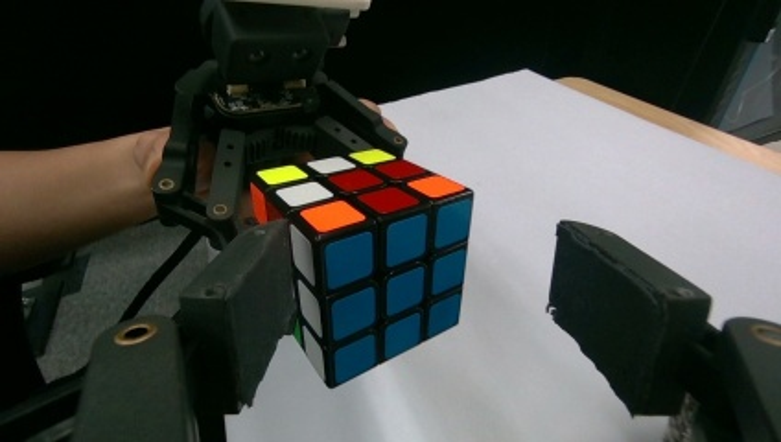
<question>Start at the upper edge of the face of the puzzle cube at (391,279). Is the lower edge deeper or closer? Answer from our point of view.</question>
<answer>Deeper.</answer>
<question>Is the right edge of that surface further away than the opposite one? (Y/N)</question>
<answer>Y</answer>
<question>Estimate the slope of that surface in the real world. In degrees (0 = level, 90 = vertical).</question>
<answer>80 degrees.</answer>
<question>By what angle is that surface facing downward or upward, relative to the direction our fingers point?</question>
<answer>5 degrees down.</answer>
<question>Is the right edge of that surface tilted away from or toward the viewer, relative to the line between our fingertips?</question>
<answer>Away.</answer>
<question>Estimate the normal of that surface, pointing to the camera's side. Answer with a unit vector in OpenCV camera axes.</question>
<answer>[0.52, 0.33, -0.79]</answer>
